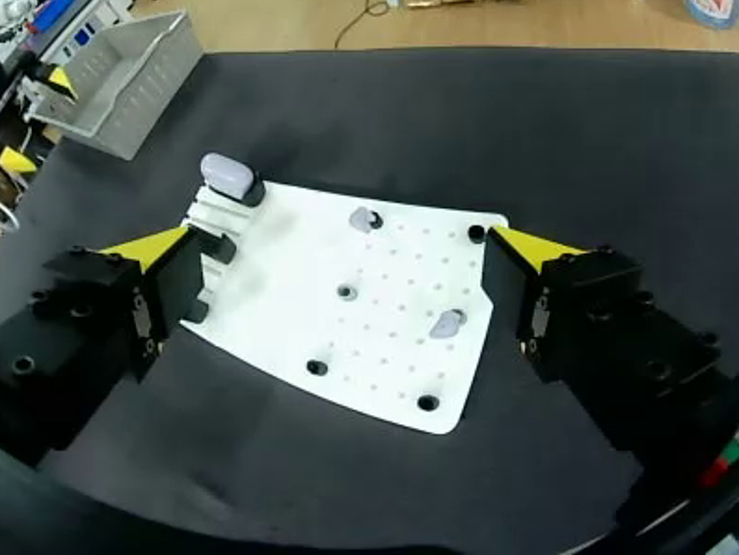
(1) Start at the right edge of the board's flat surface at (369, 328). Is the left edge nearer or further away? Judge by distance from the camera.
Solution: further away
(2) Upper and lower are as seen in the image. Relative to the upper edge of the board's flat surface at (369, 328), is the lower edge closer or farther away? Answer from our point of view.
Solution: closer
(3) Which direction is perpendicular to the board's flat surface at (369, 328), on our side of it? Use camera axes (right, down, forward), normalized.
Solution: [-0.32, -0.28, -0.90]
